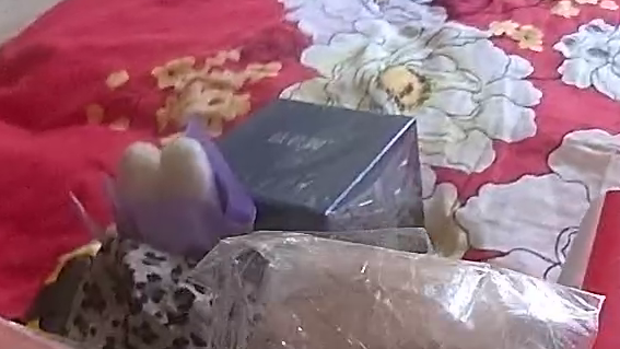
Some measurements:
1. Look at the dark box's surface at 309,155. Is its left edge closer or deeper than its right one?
deeper
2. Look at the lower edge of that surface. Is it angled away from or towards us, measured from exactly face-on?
towards
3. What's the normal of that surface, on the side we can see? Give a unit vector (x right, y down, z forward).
x=-0.16, y=-0.83, z=-0.53
